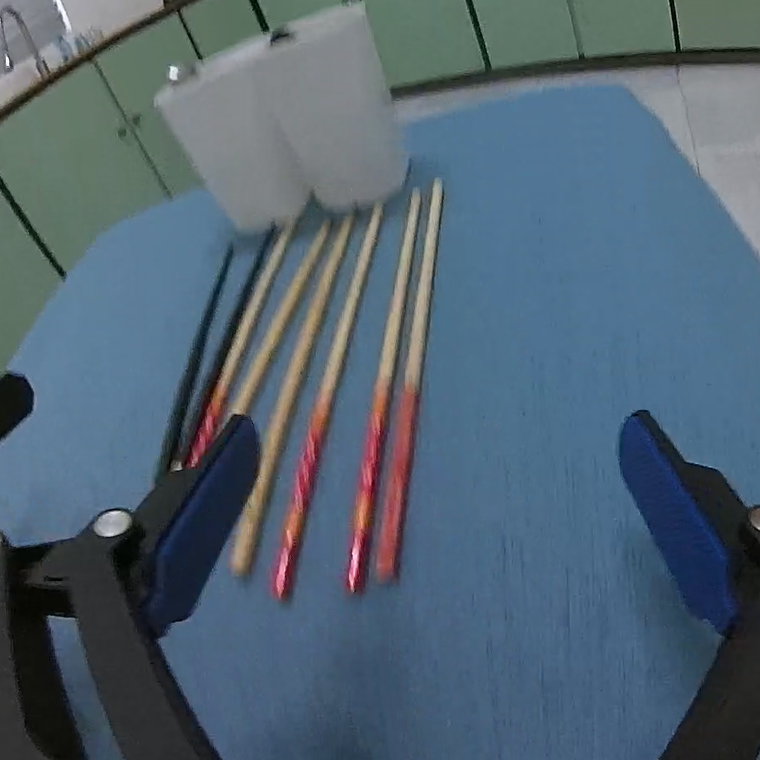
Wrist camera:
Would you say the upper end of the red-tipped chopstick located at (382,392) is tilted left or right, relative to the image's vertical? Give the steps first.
Ends: upper (417,191); lower (352,592)
Result: right

